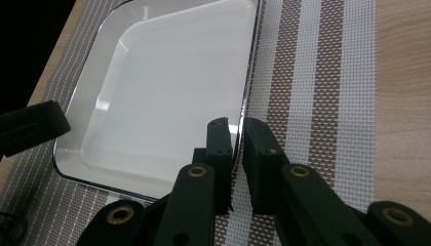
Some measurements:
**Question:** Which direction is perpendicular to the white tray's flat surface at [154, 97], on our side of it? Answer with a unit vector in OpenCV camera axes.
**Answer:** (-0.45, -0.31, -0.84)

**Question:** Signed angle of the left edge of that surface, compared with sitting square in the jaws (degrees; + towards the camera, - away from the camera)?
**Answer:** -27

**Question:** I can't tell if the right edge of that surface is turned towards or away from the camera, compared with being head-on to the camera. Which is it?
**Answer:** Towards.

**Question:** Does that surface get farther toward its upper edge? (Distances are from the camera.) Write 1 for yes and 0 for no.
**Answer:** 1

